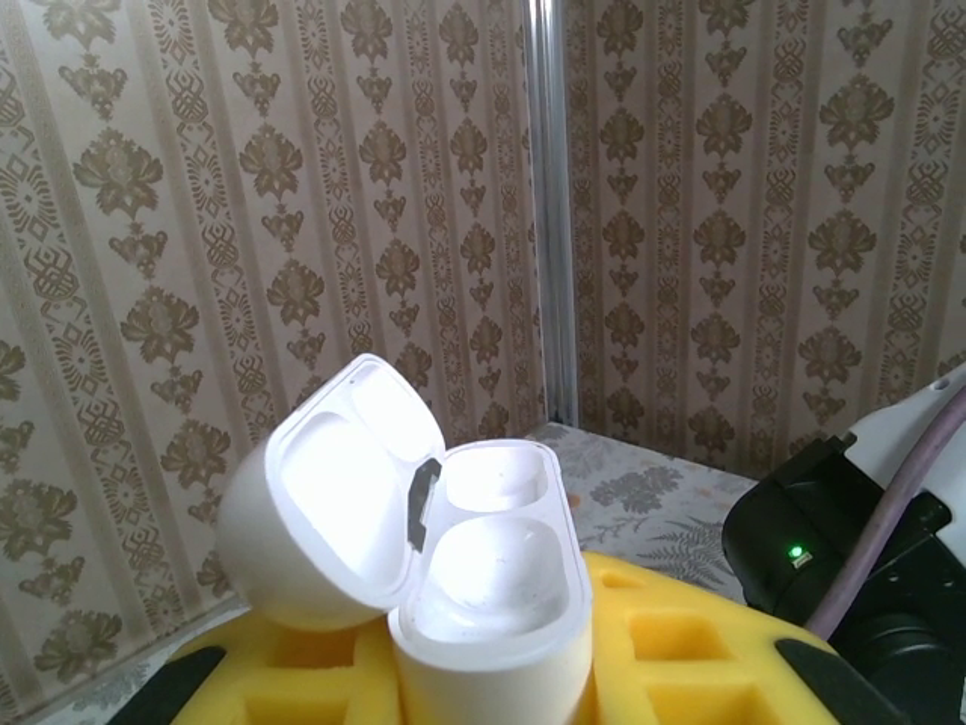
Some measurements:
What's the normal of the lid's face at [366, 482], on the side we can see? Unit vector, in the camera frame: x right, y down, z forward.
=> [0.78, -0.60, -0.18]
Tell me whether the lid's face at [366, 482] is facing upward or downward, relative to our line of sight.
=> upward
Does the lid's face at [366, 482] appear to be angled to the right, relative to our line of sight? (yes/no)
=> yes
